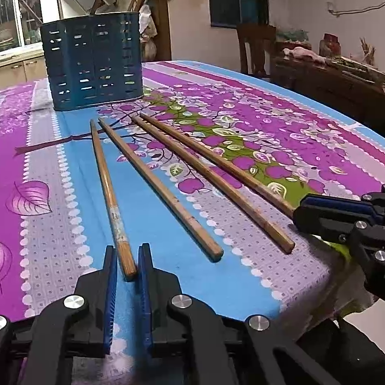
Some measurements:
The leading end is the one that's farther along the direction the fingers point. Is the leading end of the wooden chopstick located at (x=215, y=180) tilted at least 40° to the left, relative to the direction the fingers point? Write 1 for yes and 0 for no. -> 0
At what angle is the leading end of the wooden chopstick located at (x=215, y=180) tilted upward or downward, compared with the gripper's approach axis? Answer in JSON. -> {"direction": "up", "degrees": 18}
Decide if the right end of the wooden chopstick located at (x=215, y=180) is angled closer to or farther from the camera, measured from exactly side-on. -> Closer.
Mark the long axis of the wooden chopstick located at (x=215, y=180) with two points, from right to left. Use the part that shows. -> (x=292, y=250) and (x=133, y=115)
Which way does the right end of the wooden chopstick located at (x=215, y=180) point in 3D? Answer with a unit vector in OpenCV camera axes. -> x=0.55, y=0.54, z=-0.64
